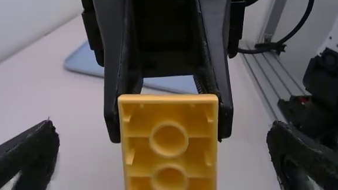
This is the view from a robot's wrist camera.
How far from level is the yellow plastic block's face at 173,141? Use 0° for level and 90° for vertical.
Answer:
72°
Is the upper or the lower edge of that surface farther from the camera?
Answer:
Lower
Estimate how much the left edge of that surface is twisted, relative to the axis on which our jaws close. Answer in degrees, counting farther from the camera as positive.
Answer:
2
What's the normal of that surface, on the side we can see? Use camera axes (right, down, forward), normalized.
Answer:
[0.00, 0.29, -0.96]
